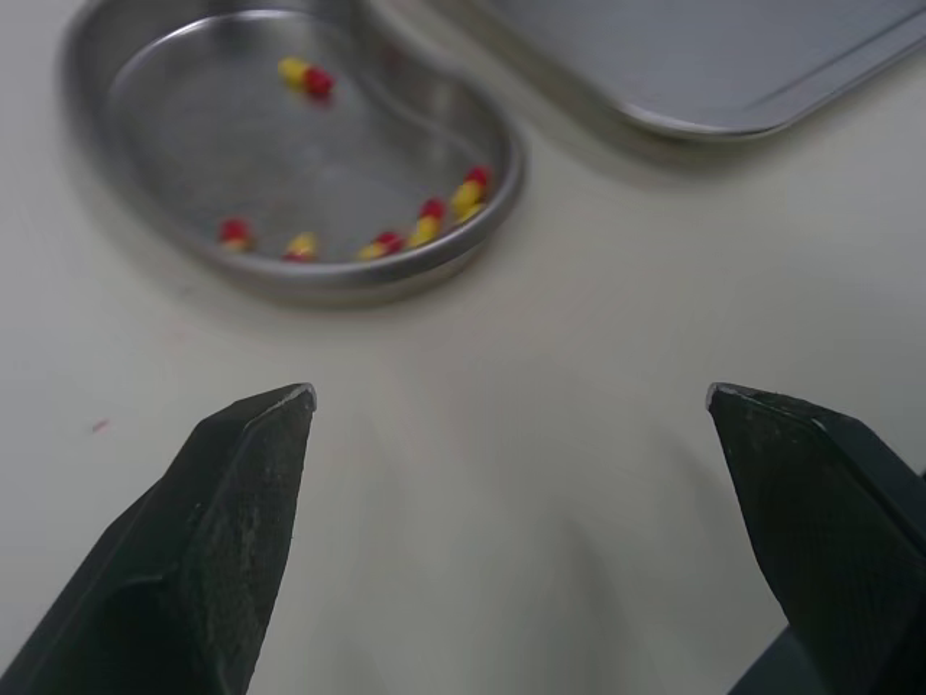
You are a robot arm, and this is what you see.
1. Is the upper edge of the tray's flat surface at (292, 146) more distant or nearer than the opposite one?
More distant
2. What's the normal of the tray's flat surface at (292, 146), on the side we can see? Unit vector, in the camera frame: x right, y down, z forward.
x=0.06, y=-0.50, z=-0.86
